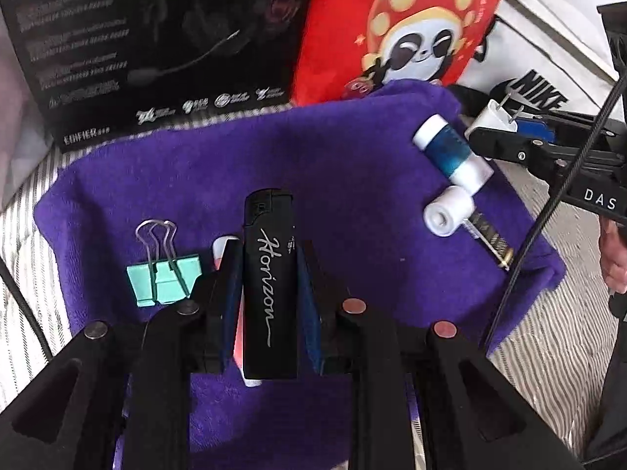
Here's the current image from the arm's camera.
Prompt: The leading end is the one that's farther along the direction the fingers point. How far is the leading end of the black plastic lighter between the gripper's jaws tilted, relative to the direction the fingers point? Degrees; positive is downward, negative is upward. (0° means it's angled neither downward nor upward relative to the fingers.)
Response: -47

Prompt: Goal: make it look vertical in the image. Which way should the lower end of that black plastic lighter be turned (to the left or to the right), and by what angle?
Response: turn it left by 2 degrees

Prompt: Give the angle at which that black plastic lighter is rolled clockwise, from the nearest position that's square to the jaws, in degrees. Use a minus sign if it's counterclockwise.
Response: -2

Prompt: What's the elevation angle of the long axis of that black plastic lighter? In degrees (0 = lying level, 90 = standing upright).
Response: 7 degrees

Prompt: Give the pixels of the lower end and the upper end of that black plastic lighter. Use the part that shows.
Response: (274,379) and (267,189)

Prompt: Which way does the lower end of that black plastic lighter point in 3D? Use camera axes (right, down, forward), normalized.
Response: (0.09, 0.96, -0.26)

